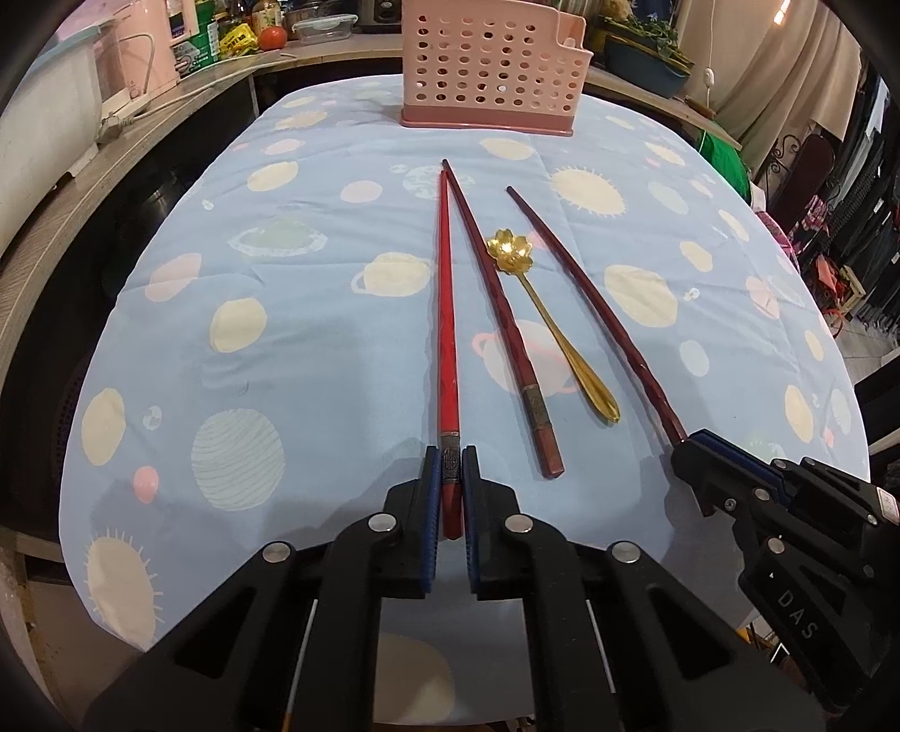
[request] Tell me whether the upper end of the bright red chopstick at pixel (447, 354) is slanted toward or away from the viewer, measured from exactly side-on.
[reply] Away from the viewer
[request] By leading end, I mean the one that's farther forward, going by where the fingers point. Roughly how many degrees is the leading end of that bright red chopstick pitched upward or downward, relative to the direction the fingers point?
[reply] 44° upward
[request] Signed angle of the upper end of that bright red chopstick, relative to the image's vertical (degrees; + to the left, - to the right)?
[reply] 2
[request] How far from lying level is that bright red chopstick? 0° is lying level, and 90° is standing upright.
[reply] 2°
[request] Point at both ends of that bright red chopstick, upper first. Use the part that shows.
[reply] (443, 169) and (452, 539)
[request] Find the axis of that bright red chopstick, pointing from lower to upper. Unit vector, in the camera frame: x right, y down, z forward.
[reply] (-0.03, -0.86, 0.51)
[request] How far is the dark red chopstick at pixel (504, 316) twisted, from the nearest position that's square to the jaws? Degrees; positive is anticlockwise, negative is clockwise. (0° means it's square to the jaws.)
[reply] 15
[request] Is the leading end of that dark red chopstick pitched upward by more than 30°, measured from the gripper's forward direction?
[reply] Yes
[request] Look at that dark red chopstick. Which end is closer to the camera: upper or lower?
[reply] The lower end
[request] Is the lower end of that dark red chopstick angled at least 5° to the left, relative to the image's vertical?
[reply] No
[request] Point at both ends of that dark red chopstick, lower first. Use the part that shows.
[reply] (555, 477) and (443, 159)
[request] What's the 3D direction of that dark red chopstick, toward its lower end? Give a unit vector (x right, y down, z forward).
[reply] (0.19, 0.86, -0.47)
